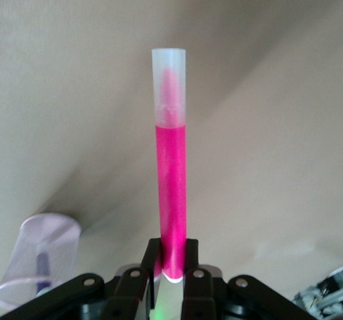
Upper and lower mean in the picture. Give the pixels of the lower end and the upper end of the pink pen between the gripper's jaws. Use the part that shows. (175,282) and (167,48)
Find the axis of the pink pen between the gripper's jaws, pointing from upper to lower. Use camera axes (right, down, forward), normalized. [0.03, 0.95, 0.32]
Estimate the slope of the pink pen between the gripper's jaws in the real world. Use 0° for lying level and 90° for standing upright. 23°
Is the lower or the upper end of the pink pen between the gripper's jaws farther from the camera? Lower
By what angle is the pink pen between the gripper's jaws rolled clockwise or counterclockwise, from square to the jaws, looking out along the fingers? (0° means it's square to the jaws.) 0°
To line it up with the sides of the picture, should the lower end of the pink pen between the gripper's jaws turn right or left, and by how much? Turn it left by 2°
